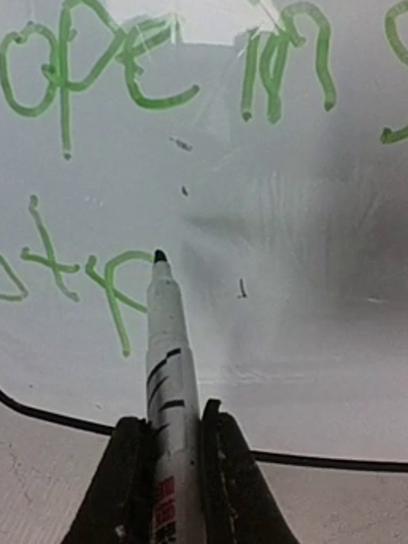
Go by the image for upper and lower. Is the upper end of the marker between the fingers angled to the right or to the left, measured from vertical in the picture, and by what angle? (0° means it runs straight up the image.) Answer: left by 3°
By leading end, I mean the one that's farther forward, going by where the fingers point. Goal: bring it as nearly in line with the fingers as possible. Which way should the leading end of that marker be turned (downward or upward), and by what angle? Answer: turn it up by 5°
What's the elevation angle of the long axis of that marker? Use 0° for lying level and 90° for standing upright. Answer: 33°
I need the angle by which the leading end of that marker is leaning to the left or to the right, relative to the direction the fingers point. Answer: left by 2°
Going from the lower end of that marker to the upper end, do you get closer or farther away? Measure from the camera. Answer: farther away
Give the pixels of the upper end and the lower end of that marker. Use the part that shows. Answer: (x=165, y=251) and (x=182, y=543)
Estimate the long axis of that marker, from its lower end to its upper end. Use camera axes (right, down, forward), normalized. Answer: [-0.09, -0.53, 0.84]
